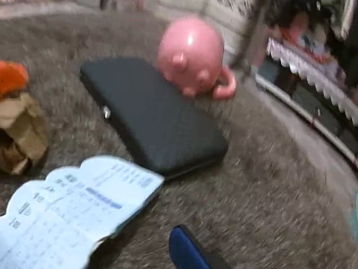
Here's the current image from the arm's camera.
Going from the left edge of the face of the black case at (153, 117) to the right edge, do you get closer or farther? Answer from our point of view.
farther
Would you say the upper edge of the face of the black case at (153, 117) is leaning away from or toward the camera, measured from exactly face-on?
away from the camera
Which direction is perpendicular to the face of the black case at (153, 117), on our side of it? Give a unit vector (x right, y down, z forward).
x=0.30, y=-0.70, z=-0.65
